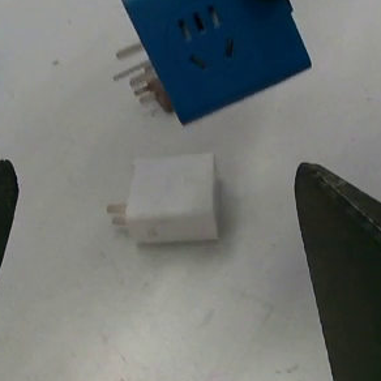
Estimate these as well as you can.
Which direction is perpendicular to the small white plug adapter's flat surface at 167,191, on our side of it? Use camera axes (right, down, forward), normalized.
(-0.17, -0.61, -0.78)
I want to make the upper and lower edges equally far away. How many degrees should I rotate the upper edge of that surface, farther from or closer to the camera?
Turn it closer to the camera by 38°
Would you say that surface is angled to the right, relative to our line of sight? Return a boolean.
False
